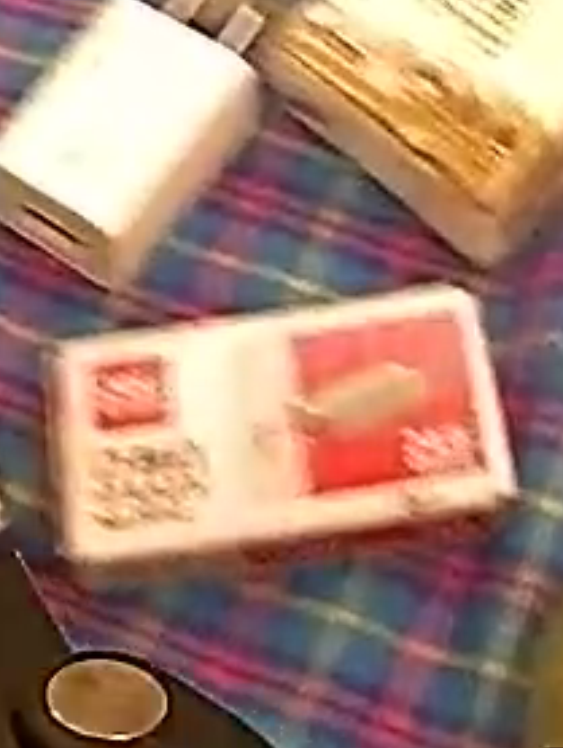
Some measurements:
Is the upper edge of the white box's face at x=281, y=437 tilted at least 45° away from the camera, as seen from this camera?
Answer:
no
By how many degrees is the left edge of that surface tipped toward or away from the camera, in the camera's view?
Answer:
toward the camera by 2°
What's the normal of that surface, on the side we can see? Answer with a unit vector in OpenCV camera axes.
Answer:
x=0.03, y=-0.43, z=-0.90
